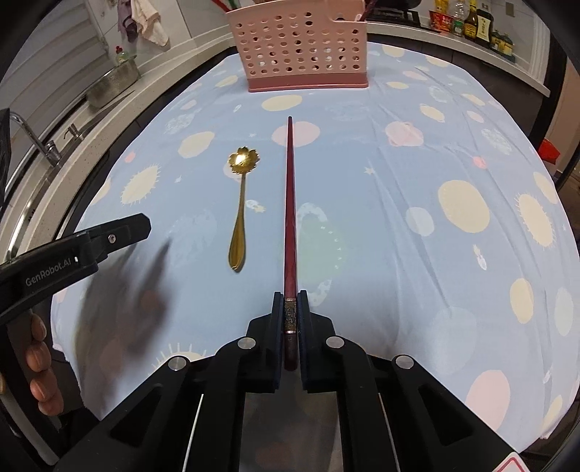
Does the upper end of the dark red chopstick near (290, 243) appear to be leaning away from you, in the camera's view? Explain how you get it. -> Ends: upper (290, 116); lower (291, 370)
Axis, lower to upper (right, down, forward): [0.00, -0.83, 0.56]
Result: yes
